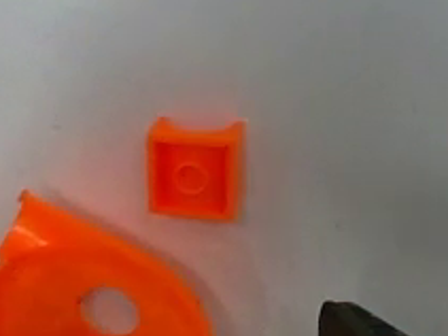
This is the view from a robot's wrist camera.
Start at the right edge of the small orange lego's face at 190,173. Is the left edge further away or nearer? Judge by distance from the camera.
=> further away
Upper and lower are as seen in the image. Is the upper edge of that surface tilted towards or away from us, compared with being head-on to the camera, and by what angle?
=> 23 degrees towards us
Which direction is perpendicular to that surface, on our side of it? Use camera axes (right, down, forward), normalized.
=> x=-0.14, y=0.39, z=-0.91
